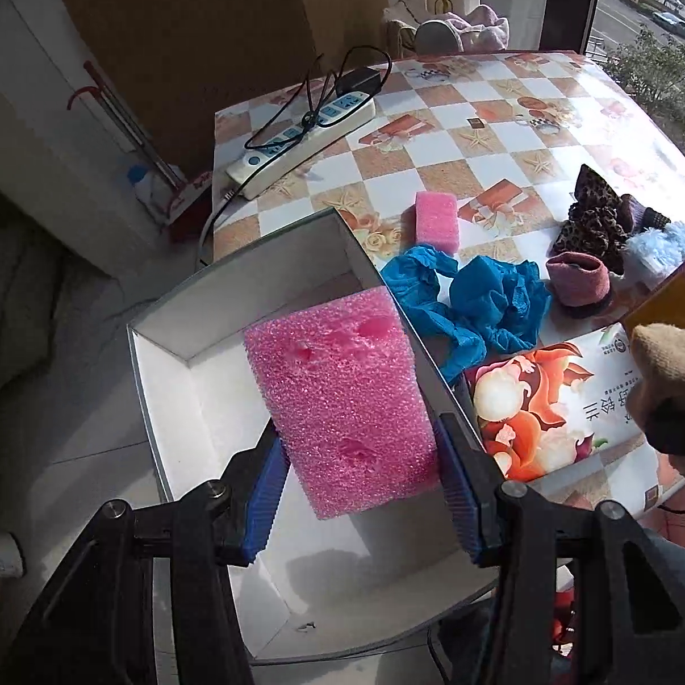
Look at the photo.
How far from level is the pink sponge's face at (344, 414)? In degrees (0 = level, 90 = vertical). 27 degrees
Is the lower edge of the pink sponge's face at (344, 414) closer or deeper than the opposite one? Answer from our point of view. Deeper
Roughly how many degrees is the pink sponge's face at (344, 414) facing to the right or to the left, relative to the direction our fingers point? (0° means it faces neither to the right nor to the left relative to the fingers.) 4 degrees to the right
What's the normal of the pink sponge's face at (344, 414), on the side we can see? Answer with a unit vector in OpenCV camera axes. x=0.03, y=0.11, z=-0.99
